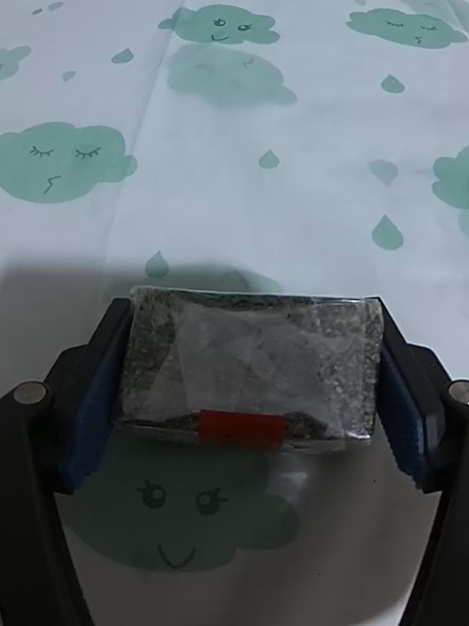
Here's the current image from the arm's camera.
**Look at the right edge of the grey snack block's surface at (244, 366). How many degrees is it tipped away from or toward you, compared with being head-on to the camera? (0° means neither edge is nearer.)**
3 deg toward me

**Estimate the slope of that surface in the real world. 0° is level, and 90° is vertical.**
7 deg

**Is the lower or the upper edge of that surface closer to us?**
The lower edge

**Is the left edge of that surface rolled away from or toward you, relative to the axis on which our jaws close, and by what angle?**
4 deg away from me

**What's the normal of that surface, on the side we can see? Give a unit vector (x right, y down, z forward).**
[-0.08, -0.29, -0.95]

